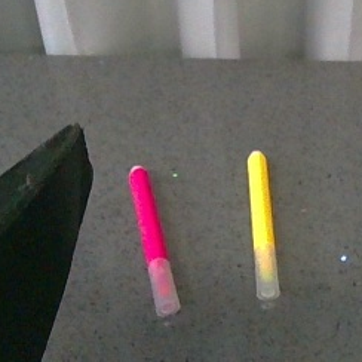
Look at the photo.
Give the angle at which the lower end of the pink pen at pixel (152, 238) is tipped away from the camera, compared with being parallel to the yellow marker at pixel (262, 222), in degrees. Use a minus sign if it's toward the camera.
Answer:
-6
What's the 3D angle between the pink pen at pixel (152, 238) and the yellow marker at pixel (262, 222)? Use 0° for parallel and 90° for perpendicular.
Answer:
15 deg.
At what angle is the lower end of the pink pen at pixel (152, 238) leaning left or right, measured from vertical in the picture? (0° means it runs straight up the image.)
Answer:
Right by 12 deg.
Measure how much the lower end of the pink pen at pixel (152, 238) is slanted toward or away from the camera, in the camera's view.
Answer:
Toward by 38 deg.
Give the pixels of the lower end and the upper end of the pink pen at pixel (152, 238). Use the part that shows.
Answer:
(169, 315) and (136, 166)
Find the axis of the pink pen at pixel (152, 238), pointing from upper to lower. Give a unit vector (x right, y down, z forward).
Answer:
(0.23, 0.71, -0.66)
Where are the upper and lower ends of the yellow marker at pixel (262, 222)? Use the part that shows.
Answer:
(256, 151) and (269, 299)
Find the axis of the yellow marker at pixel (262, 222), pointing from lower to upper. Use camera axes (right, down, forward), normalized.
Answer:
(0.01, -0.81, 0.59)
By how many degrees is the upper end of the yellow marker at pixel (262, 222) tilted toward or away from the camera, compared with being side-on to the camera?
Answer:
Away by 32 deg.
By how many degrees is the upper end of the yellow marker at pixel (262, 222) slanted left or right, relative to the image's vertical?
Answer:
Left by 5 deg.
